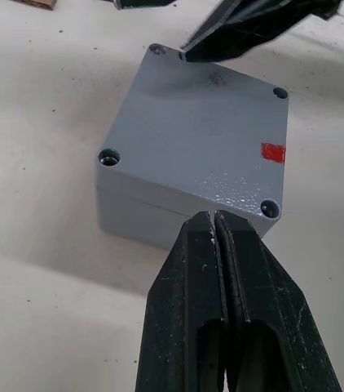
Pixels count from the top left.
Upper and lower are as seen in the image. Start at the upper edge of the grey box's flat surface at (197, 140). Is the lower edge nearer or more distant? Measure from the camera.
Nearer
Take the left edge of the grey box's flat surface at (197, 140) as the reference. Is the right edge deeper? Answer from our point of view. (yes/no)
Yes
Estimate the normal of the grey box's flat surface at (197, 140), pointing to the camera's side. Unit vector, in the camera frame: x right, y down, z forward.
[0.19, -0.48, -0.86]
